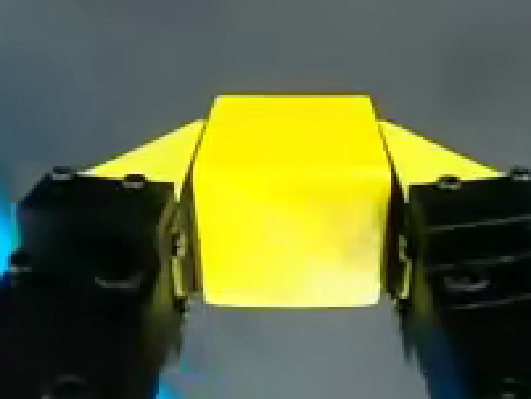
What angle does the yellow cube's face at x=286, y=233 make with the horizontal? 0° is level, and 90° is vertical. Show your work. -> Normal (right, down, forward): (-0.03, 0.50, -0.87)
Up: (-0.20, 0.50, -0.84)
Result: 10 degrees
